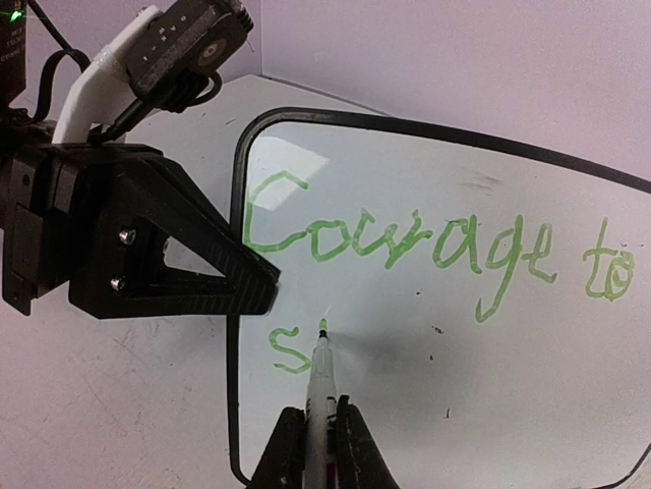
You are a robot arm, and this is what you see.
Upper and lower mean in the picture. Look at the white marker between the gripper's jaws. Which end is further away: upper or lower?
the upper end
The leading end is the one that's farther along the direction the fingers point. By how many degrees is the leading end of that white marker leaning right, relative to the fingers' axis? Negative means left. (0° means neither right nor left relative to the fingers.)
2
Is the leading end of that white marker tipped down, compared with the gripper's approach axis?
yep
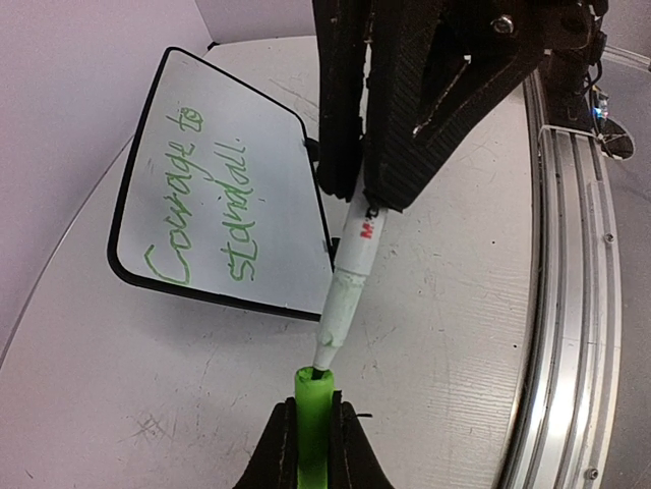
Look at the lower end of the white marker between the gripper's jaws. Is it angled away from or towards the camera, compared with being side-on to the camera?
away from the camera
